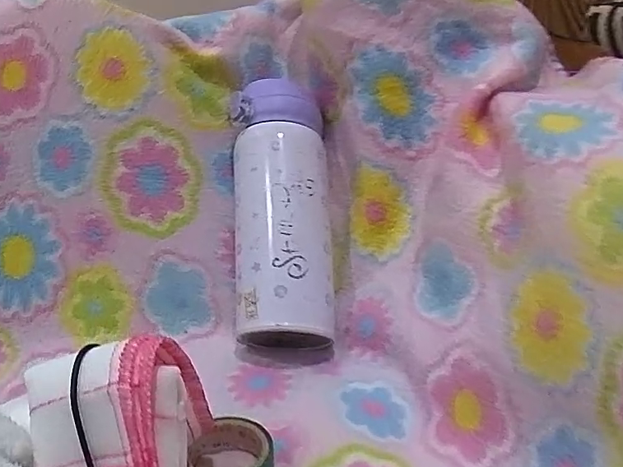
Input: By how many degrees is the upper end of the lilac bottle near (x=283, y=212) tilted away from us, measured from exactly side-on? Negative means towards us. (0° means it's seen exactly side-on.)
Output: 27
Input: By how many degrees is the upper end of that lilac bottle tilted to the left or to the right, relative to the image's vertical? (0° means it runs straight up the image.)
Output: to the left by 3°
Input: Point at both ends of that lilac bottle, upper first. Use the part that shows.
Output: (x=273, y=79) and (x=288, y=348)
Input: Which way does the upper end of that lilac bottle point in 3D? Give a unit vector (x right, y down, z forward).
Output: (-0.02, -0.92, 0.40)
